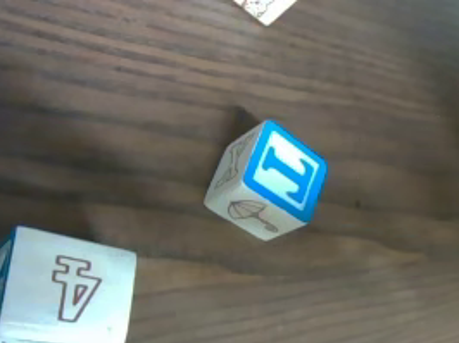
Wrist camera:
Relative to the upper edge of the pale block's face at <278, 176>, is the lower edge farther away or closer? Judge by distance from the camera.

Closer

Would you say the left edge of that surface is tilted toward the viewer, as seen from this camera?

Yes

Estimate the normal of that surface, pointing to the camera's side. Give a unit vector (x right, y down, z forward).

(0.46, -0.31, -0.83)

